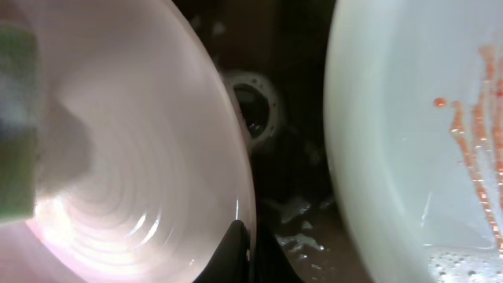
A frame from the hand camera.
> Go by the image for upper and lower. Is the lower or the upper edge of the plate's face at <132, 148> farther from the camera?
The lower edge.
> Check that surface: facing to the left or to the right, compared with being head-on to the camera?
To the left.
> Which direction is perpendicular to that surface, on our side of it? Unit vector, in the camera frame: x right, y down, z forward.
x=-0.25, y=0.20, z=-0.95
